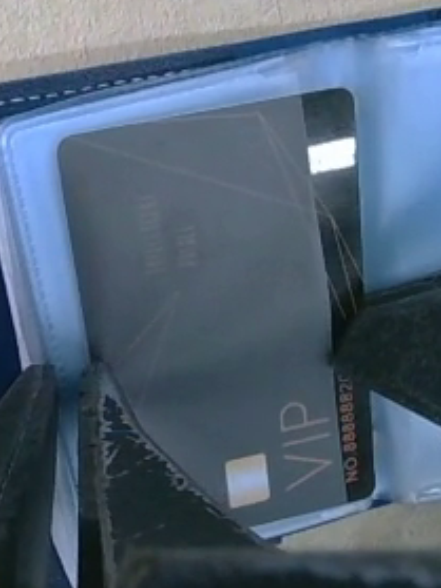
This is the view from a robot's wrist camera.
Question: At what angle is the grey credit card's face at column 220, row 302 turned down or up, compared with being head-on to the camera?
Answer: Down by 17 degrees

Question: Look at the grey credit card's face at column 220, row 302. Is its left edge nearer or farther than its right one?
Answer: Nearer

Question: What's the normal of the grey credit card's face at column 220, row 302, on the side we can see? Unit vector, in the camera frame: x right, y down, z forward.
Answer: x=0.32, y=0.26, z=-0.91

